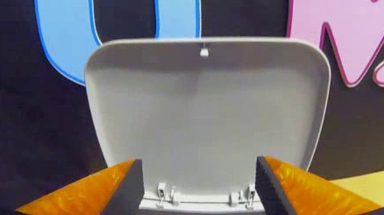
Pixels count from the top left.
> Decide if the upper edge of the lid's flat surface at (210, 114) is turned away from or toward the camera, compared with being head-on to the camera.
toward the camera
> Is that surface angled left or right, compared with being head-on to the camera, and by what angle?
2° left
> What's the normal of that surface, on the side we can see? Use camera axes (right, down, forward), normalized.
x=-0.09, y=0.55, z=-0.83
